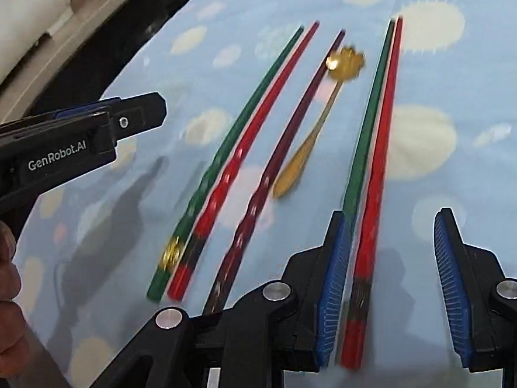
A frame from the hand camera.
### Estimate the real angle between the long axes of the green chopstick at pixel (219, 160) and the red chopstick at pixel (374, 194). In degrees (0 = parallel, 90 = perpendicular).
9°.

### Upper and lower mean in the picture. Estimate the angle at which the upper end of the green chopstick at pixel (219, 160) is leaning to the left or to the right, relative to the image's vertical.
29° right.

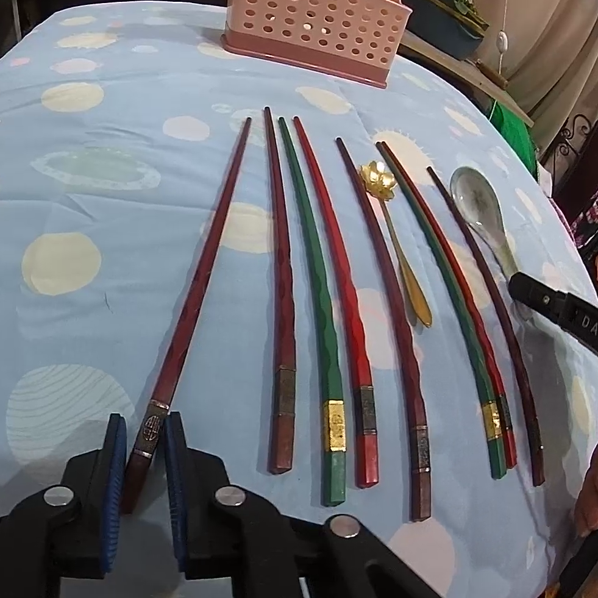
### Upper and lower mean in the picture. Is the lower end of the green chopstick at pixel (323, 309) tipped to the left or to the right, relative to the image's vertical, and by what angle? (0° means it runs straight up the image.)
8° right.

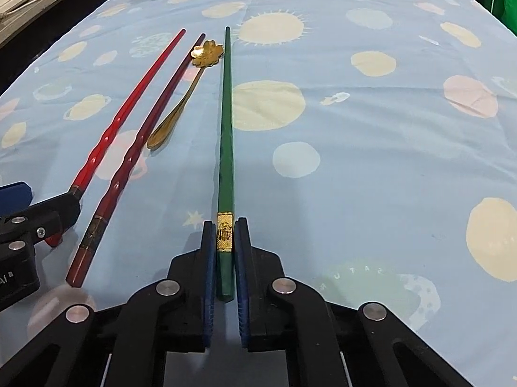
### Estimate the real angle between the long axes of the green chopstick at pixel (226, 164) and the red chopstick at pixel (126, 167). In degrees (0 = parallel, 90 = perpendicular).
13°.

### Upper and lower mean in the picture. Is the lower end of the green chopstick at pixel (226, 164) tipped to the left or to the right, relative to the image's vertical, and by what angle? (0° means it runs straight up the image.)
1° left.

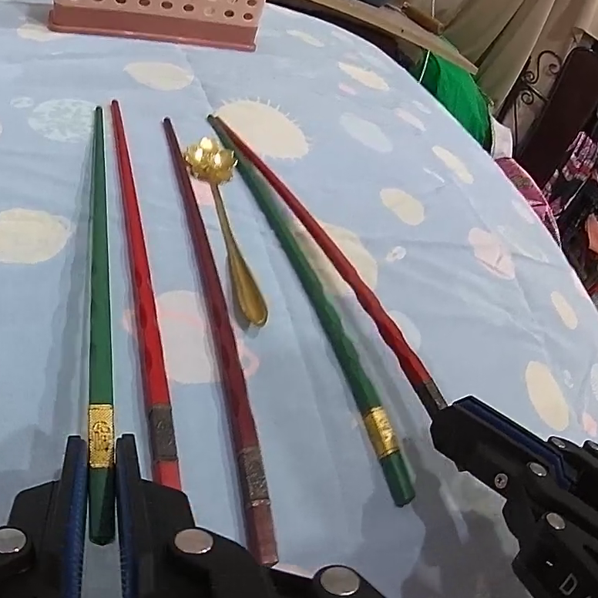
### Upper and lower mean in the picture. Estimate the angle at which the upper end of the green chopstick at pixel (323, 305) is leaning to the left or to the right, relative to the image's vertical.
26° left.

